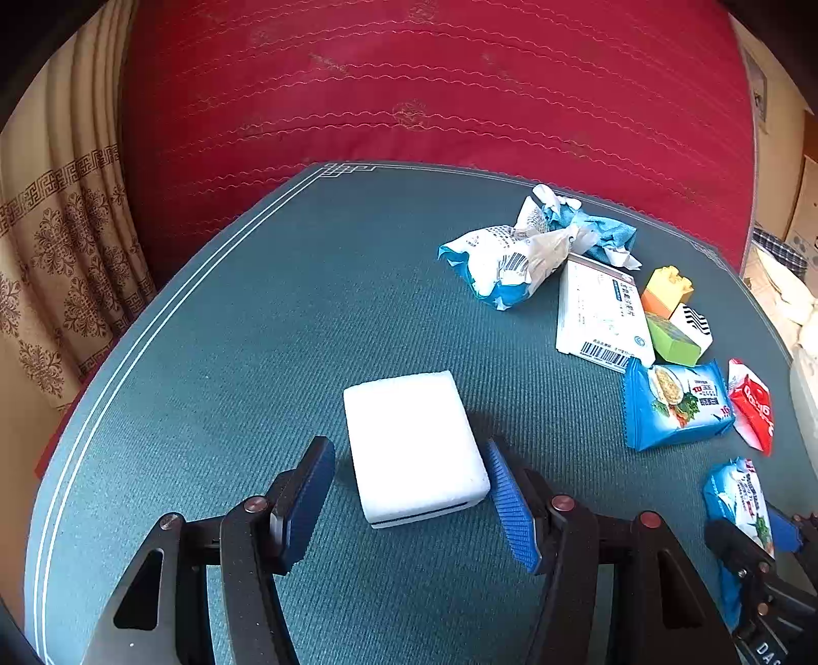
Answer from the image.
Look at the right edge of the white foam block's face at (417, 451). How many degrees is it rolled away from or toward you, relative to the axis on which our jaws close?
1° toward me.
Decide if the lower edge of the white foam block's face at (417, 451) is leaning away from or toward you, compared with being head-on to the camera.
Toward me.
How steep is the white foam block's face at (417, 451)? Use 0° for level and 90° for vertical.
3°.
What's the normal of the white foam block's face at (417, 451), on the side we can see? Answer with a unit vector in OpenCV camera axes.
x=0.00, y=-0.67, z=-0.74
